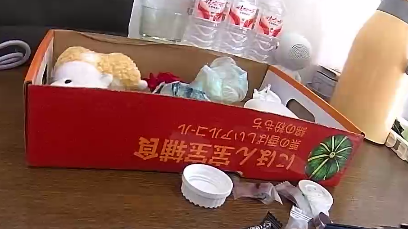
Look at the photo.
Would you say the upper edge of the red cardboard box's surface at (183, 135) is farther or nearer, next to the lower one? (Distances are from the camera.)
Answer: Nearer
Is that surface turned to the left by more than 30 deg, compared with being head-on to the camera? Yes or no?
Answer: No
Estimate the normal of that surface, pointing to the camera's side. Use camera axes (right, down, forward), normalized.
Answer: (0.30, 0.47, -0.83)
